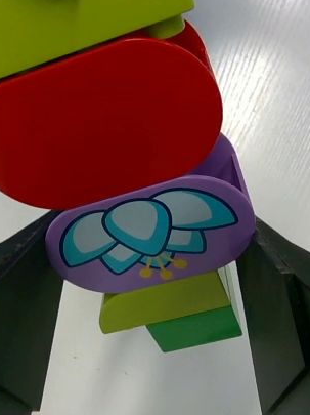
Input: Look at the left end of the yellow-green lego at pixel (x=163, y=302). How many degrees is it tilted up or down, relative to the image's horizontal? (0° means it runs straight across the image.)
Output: Down by 13°.
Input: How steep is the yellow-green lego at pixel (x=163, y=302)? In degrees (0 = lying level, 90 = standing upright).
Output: 3°.
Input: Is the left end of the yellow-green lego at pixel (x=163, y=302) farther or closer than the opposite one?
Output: Farther.
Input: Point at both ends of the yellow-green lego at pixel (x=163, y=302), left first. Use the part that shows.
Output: (x=99, y=317) and (x=226, y=288)
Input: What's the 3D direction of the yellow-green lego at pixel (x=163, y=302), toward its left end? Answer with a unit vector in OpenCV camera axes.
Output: (-0.96, 0.25, 0.15)
